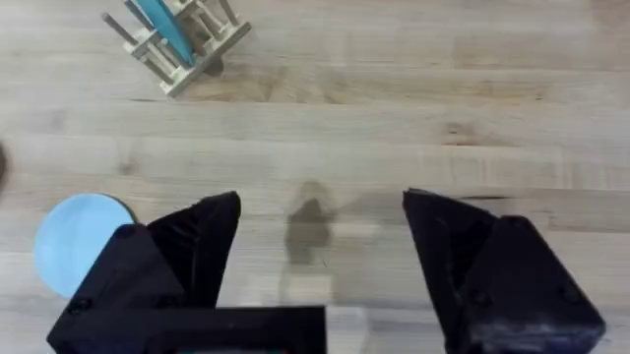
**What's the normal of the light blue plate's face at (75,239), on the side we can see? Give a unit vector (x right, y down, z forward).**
[-0.04, -0.12, -0.99]

